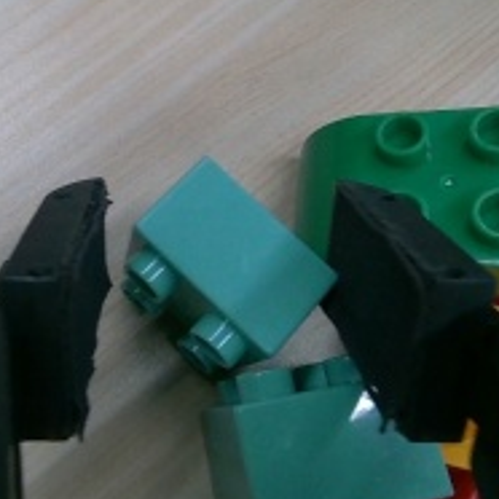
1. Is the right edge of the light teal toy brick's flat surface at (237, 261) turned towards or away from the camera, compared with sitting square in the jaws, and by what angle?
7 degrees away.
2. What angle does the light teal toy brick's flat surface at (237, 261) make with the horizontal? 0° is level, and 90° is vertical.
1 degree.
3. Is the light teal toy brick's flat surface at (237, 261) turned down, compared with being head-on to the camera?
Nope.
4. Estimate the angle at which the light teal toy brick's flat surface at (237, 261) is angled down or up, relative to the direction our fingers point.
37 degrees up.
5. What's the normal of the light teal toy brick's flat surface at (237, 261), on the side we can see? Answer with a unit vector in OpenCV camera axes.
(0.24, -0.25, -0.94)
